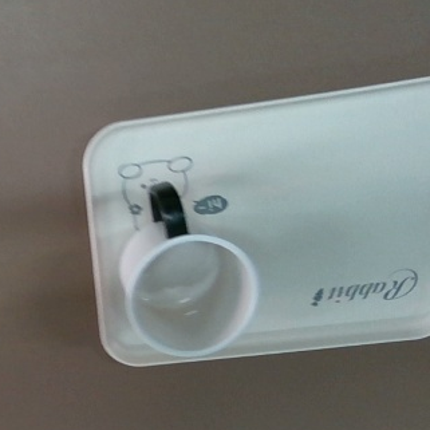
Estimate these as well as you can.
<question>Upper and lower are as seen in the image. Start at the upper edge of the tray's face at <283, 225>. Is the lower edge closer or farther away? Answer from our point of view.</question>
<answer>Farther away</answer>
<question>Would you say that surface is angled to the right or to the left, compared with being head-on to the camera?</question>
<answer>To the right</answer>
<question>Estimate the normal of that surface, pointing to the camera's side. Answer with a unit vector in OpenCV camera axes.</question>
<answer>x=0.28, y=0.21, z=-0.94</answer>
